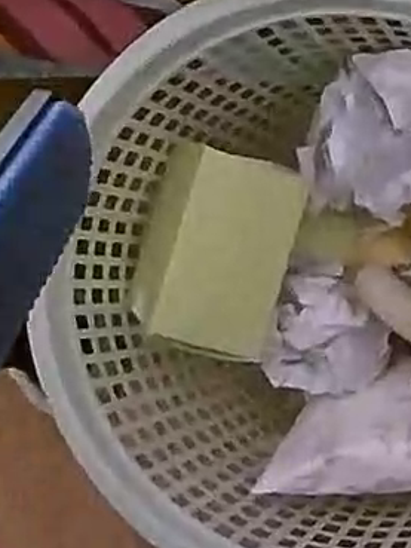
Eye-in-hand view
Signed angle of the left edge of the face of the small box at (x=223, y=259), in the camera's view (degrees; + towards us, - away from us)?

11

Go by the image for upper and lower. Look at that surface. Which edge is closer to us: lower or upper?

the upper edge

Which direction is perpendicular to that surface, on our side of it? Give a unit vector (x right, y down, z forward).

x=0.18, y=0.19, z=-0.97

